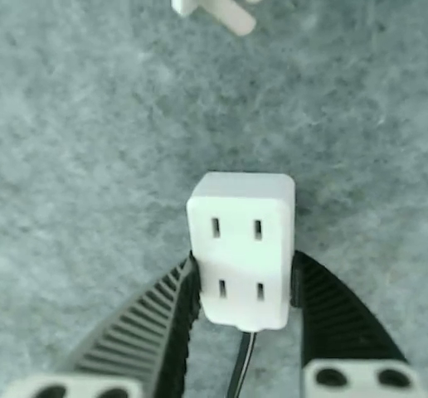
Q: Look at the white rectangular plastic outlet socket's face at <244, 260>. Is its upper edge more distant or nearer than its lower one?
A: Nearer.
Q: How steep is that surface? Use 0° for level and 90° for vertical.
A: 11°.
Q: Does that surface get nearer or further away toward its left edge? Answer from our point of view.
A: Further away.
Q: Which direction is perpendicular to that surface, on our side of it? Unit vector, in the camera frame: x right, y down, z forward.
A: [-0.24, 0.40, -0.88]
